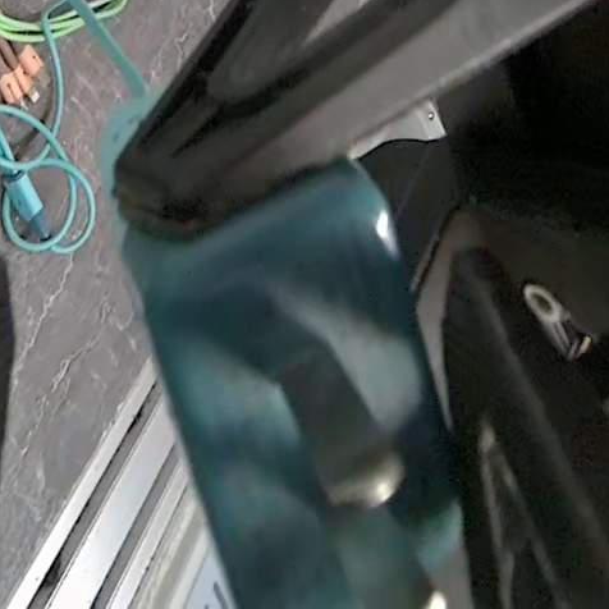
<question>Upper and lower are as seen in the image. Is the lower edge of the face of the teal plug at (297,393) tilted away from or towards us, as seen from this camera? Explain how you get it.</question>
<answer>Normal (right, down, forward): (0.23, 0.54, -0.81)
Result: away</answer>
